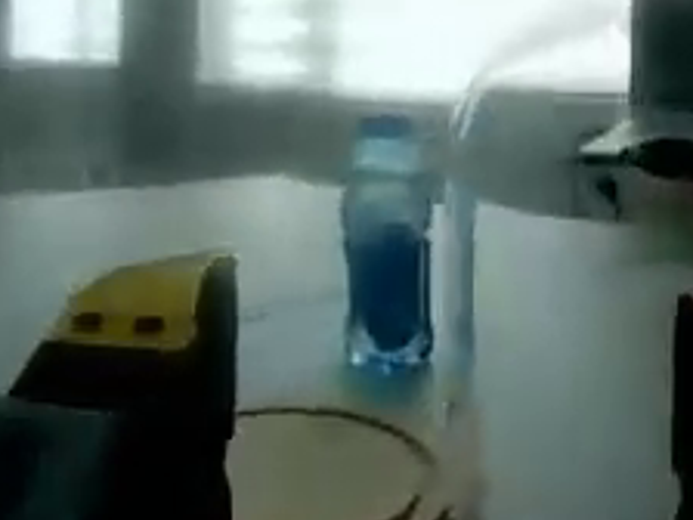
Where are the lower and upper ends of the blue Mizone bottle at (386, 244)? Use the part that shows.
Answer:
(390, 369) and (384, 118)
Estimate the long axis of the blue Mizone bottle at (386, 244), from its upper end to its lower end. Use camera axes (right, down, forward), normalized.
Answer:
x=0.02, y=0.97, z=0.23
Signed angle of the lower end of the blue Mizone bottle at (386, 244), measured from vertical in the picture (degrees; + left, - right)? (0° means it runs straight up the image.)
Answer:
-2
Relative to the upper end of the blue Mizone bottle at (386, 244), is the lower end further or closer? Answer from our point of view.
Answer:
further
